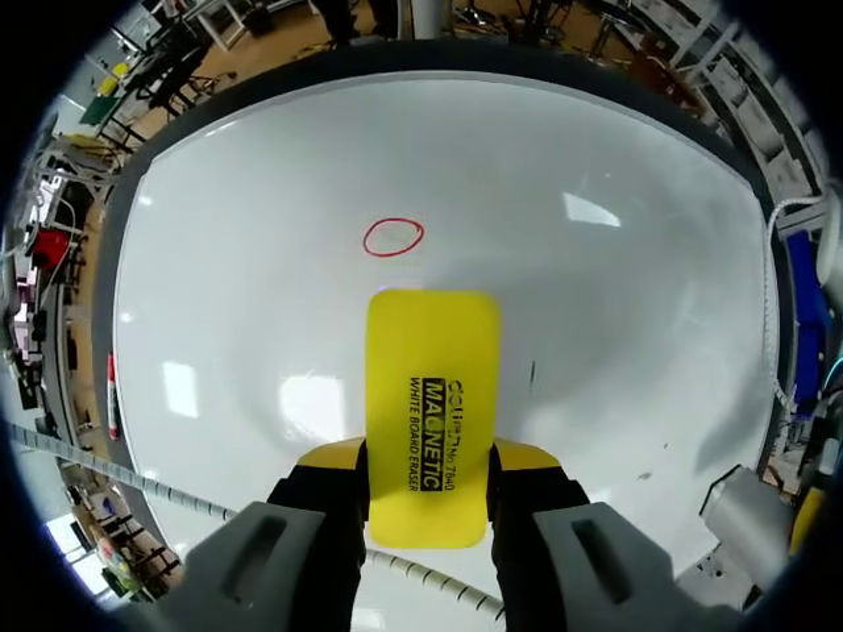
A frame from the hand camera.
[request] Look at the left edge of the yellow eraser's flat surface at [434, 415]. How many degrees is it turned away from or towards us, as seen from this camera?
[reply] 5° towards.
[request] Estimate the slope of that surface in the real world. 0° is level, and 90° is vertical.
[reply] 9°.
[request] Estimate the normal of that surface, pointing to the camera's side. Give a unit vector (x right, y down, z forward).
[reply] [0.04, -0.18, -0.98]
